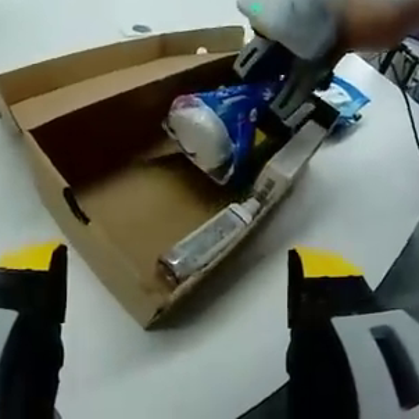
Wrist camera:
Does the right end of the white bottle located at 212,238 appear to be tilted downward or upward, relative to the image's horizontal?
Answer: Up.
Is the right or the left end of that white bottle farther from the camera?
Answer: Right.
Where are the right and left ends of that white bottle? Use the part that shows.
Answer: 256,199 and 166,273
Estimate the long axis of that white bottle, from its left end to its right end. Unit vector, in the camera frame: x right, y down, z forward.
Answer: [0.65, -0.49, 0.58]
